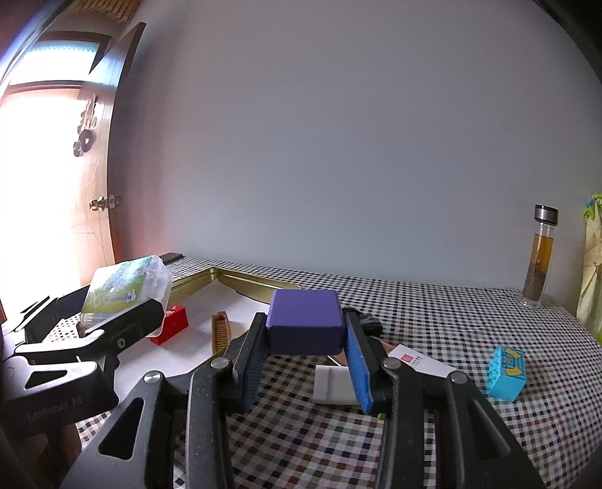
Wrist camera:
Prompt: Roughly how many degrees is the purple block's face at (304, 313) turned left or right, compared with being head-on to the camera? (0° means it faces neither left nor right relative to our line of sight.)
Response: 1 deg right

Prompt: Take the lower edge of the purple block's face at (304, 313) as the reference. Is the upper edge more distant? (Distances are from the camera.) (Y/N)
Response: Y

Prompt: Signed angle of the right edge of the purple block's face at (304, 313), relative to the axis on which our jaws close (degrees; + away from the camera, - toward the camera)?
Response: 0

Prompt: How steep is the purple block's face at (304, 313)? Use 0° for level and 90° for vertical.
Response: 8 deg

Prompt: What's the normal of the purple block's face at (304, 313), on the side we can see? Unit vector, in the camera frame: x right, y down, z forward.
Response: [0.00, -0.92, -0.38]

